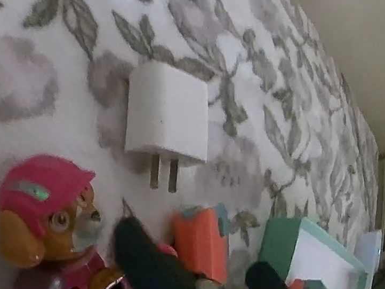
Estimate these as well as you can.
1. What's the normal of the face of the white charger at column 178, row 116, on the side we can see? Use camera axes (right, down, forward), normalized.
[0.70, -0.15, -0.70]
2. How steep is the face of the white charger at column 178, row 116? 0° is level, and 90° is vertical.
2°
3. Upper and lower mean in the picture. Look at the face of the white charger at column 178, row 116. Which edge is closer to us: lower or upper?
lower
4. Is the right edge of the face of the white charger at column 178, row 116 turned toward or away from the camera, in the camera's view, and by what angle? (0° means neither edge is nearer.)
43° away
